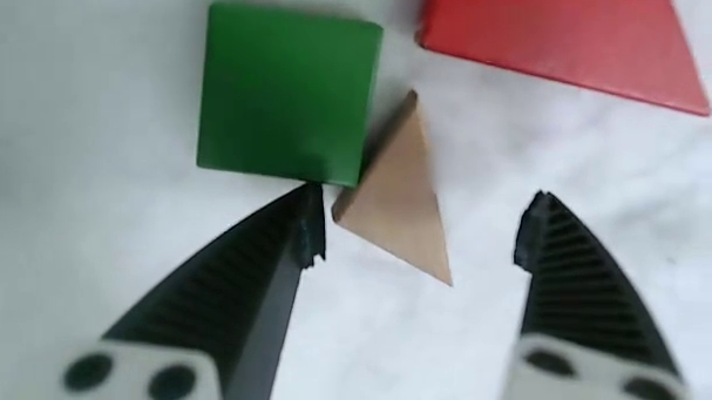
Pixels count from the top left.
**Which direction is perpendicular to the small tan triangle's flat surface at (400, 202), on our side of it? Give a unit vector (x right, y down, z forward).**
x=0.19, y=0.43, z=-0.88

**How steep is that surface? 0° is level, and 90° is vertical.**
7°

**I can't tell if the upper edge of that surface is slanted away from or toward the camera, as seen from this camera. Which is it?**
Toward

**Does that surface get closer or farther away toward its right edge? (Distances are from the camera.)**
Farther away

